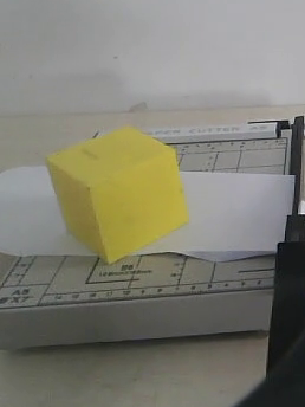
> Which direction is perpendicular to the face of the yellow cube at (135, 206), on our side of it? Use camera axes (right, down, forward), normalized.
(0.50, 0.36, -0.79)
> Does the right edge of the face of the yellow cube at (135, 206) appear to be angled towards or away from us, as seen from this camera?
away from us
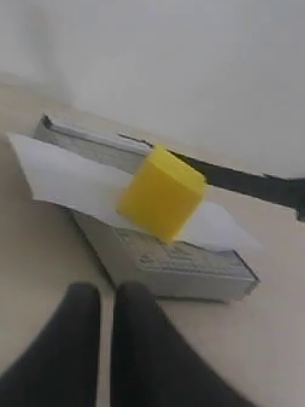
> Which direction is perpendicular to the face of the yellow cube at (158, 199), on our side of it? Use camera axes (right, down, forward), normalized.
(-0.17, 0.37, -0.91)
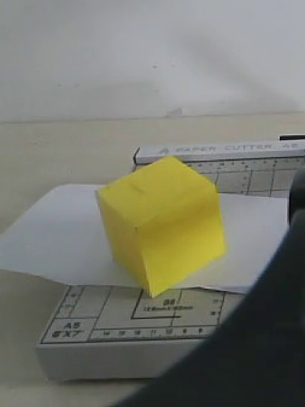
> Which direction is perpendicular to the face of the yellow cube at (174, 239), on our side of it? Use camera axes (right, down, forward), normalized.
(0.47, 0.41, -0.78)
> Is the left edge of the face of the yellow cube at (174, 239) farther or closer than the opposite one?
closer
